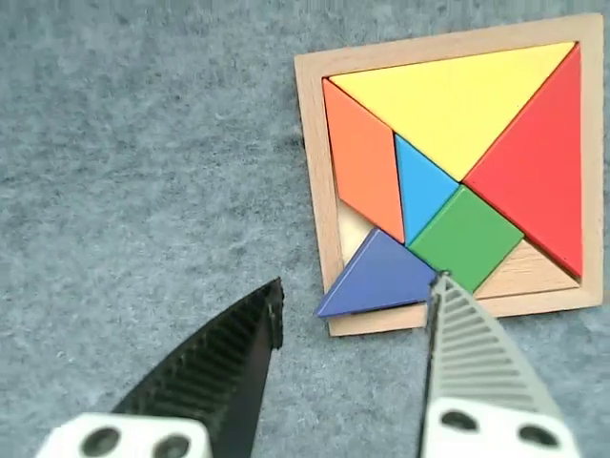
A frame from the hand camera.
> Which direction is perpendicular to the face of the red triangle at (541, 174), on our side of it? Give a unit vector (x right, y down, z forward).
[-0.01, 0.19, -0.98]
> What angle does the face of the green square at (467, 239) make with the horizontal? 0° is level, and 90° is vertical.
1°.
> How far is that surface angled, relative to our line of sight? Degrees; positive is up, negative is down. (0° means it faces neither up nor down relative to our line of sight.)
-13
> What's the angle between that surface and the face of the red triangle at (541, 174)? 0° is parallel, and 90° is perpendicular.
0°.
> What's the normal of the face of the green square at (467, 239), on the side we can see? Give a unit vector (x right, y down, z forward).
[-0.01, 0.19, -0.98]
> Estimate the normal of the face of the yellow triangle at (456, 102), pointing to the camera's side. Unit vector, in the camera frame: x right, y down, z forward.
[-0.03, 0.19, -0.98]
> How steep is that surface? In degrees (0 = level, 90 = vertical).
1°.
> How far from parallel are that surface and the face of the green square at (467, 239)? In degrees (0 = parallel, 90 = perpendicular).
1°.
